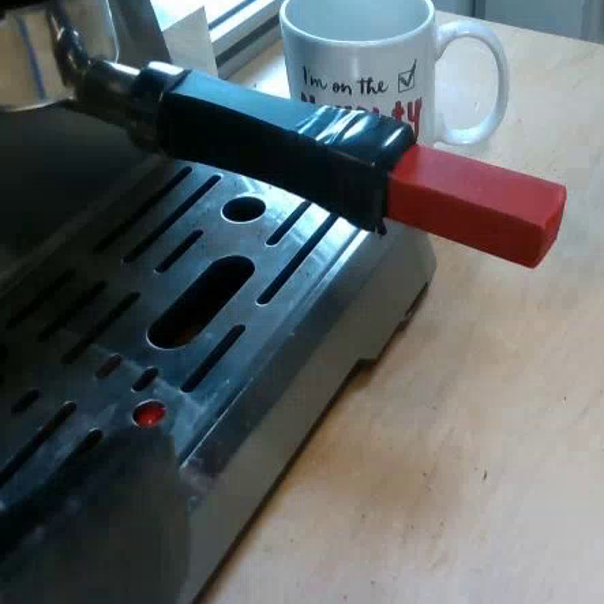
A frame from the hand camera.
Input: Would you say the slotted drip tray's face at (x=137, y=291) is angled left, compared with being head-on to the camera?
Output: yes
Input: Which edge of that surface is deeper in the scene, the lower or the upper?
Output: the upper edge
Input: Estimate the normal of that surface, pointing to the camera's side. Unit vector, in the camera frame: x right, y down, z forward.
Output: (-0.11, -0.73, -0.68)
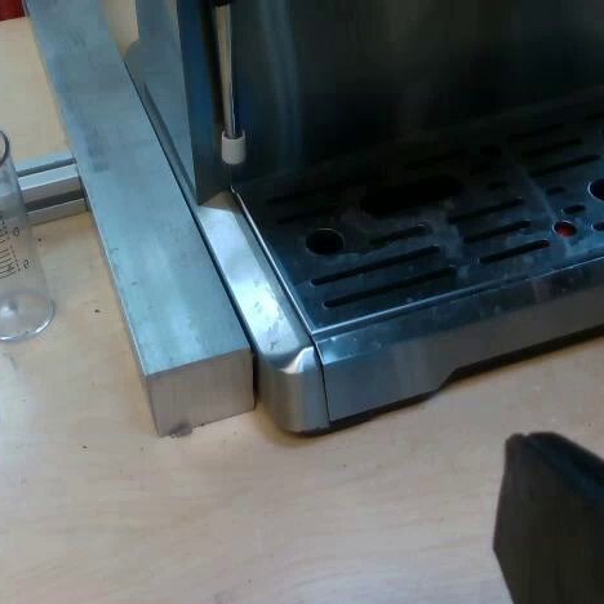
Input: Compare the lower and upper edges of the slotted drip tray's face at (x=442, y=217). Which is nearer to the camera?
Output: the lower edge
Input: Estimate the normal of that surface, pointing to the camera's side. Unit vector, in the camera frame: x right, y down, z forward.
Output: (0.01, -0.67, -0.74)
